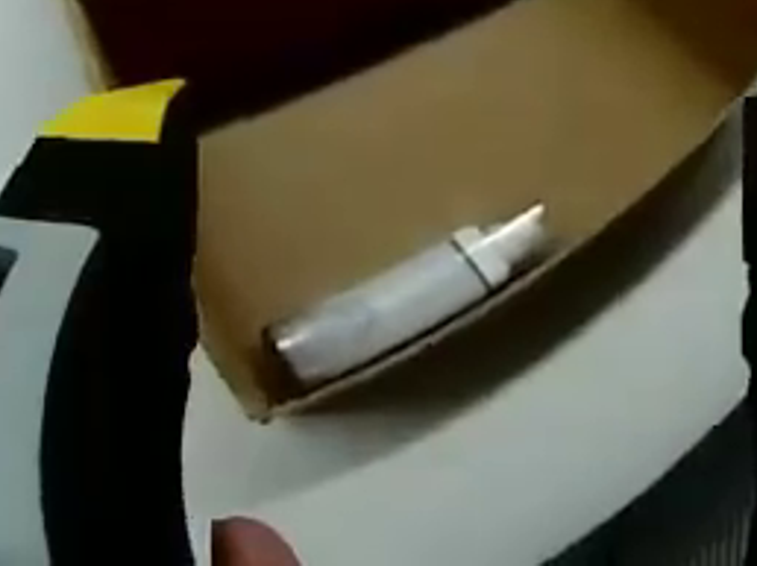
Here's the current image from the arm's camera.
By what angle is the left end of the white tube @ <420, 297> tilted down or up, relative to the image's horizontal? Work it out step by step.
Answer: Ends: left <283, 365>; right <550, 214>
Result: 29 degrees down
